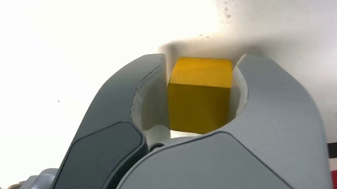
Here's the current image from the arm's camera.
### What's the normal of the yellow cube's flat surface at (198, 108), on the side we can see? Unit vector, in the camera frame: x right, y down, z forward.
[-0.21, 0.38, -0.90]

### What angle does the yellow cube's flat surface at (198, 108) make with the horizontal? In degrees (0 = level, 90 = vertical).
12°

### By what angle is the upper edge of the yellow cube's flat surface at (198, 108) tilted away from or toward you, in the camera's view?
Toward by 26°

